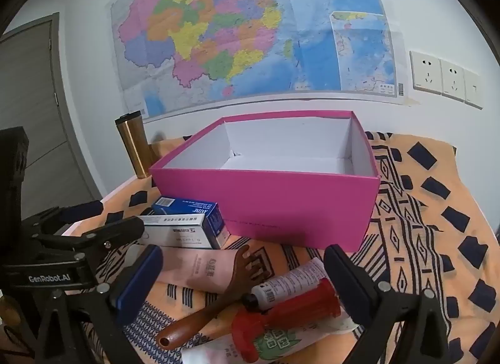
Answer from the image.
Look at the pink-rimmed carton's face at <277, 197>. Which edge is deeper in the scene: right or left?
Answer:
left
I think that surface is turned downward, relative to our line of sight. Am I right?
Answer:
yep
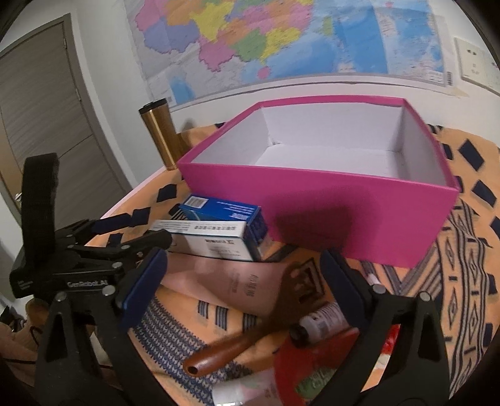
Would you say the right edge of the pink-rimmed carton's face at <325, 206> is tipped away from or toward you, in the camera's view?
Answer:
toward
